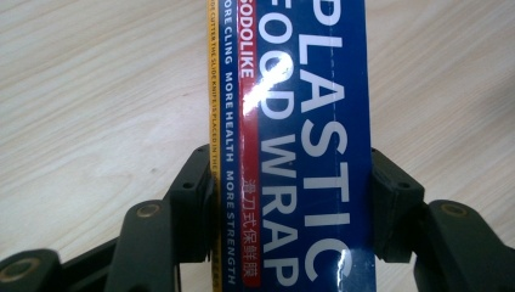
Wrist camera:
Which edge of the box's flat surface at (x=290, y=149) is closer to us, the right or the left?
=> Left.
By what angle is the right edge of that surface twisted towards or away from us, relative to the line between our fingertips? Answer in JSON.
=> {"direction": "away", "degrees": 7}
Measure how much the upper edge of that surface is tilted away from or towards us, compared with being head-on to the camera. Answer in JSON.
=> {"direction": "away", "degrees": 4}
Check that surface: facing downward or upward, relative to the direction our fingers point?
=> Up.
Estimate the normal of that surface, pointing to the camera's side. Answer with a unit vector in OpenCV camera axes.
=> x=0.12, y=-0.08, z=-0.99
